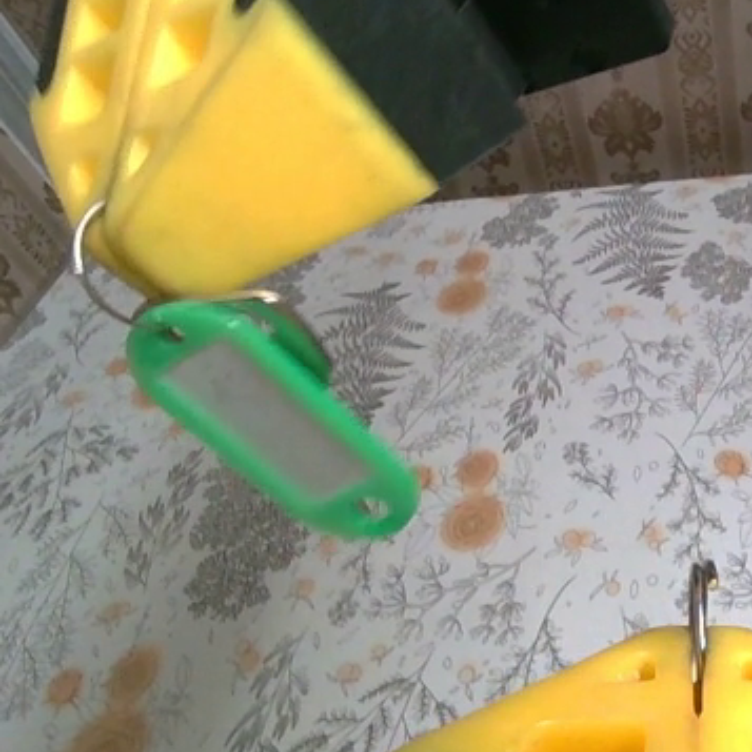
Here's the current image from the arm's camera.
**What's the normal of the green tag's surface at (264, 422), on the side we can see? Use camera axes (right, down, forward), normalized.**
x=-0.32, y=0.53, z=-0.78

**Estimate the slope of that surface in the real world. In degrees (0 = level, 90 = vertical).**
74 deg

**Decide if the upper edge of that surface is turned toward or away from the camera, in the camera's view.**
Toward the camera

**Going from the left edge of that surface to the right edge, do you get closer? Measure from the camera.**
Yes

